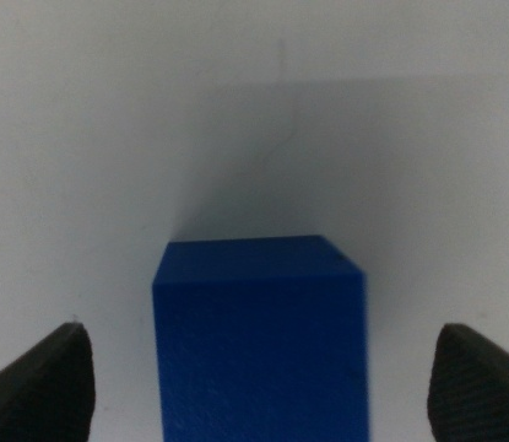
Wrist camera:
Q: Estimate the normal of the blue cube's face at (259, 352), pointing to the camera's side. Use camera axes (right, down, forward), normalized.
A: x=0.05, y=0.18, z=-0.98
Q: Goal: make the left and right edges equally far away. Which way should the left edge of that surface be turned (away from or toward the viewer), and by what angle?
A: turn it away from the viewer by 4°
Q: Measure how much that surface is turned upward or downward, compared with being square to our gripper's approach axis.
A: up by 10°
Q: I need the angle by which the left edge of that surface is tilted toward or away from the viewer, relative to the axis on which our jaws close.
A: toward by 1°
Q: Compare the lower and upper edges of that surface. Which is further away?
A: lower
